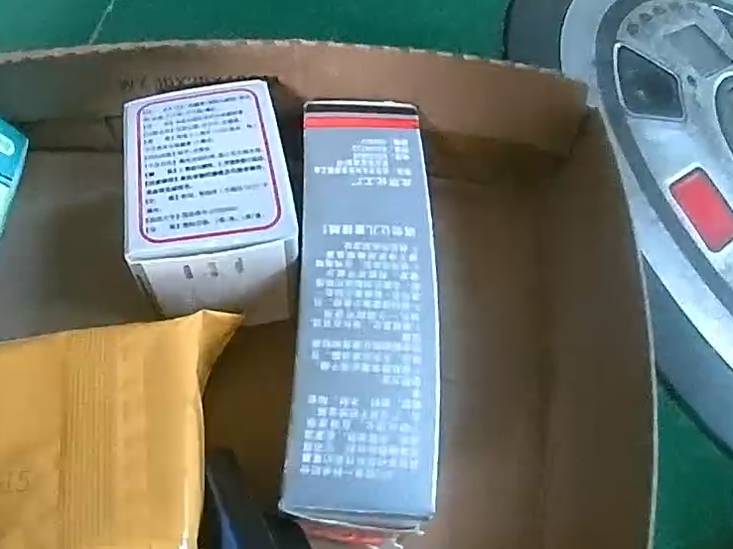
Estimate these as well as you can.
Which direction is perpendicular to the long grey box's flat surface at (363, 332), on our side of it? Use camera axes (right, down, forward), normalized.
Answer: [0.06, -0.48, -0.87]
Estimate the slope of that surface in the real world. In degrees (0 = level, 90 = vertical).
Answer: 1 degree
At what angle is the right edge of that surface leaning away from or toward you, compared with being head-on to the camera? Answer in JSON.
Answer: {"direction": "away", "degrees": 4}
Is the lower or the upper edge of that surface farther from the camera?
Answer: upper
